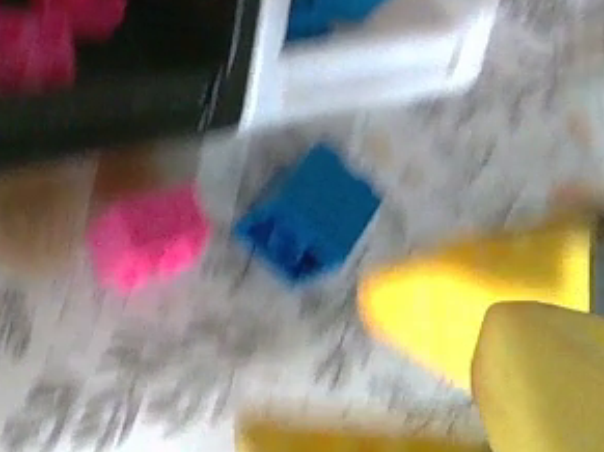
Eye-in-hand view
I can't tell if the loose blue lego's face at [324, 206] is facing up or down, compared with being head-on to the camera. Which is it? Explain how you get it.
Normal (right, down, forward): x=0.52, y=-0.31, z=-0.80
Result: Up

